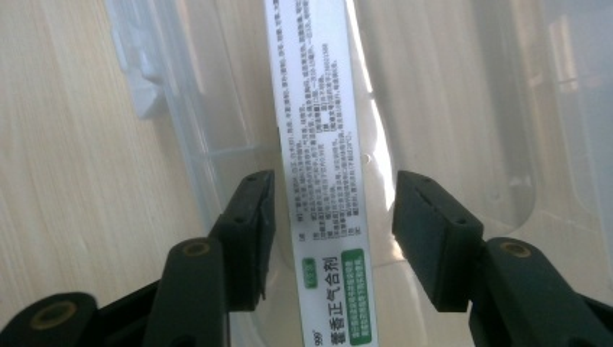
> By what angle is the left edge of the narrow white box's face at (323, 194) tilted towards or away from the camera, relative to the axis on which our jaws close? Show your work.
Normal (right, down, forward): (0.01, 0.09, -1.00)
Line between the fingertips: (1.00, 0.01, 0.01)
Result: 0°
